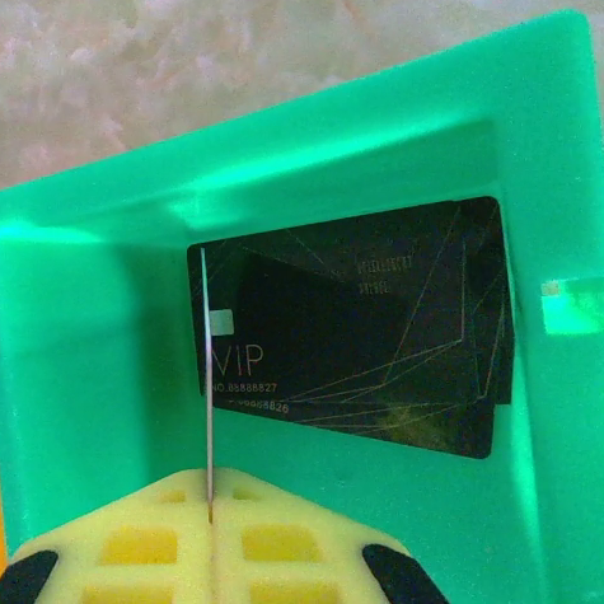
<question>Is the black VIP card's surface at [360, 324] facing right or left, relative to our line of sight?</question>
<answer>left</answer>
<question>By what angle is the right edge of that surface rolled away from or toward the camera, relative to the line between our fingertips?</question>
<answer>toward the camera by 31°</answer>
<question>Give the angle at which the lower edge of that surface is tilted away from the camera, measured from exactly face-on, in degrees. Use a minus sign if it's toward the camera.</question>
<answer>7</answer>
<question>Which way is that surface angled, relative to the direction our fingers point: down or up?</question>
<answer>up</answer>
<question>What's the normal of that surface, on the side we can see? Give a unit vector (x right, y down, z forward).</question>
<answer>x=-0.35, y=0.07, z=-0.93</answer>
